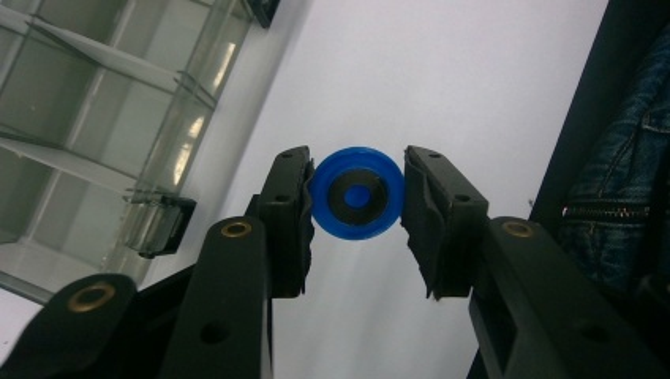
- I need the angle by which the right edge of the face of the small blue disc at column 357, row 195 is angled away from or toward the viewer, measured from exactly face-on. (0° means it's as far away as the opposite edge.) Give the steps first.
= Normal (right, down, forward): (0.05, 0.17, -0.98)
Result: Away by 6°
